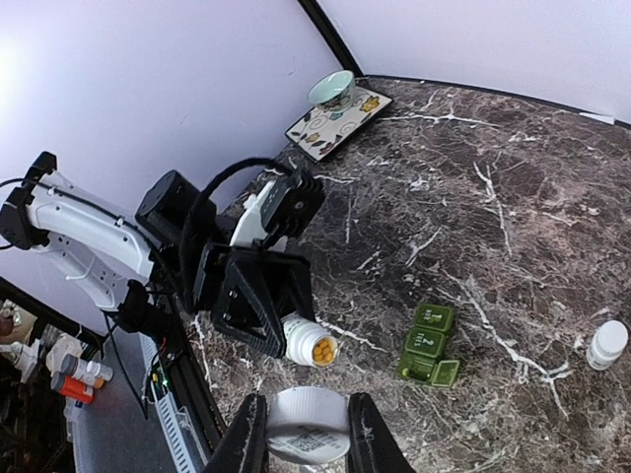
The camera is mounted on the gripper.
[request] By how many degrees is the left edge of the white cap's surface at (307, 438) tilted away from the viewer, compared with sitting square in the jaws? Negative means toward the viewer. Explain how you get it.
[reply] Normal (right, down, forward): (-0.01, 0.37, -0.93)
Line between the fingertips: (1.00, -0.01, 0.02)
Result: 2
